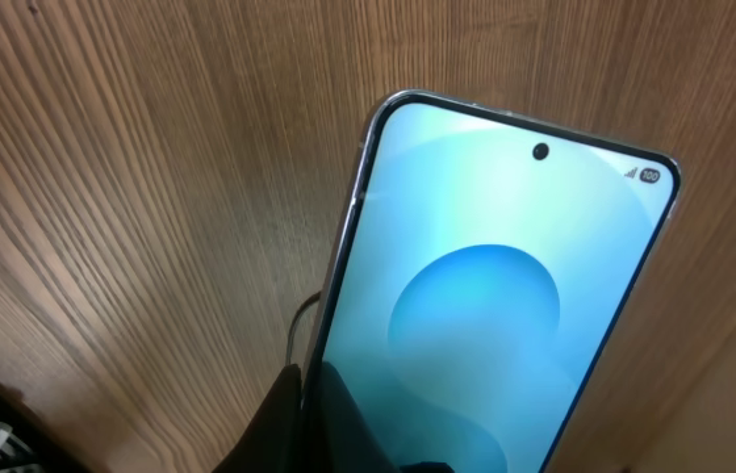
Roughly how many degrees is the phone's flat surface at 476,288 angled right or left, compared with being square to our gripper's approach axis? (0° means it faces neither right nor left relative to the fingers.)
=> 9° right
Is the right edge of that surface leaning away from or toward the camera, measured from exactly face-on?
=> away from the camera
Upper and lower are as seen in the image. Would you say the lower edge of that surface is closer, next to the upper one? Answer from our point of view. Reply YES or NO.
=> NO
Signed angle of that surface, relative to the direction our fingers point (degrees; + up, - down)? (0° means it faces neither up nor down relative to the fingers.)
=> 8
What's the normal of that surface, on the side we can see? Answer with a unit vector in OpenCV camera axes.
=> x=0.26, y=0.30, z=-0.92
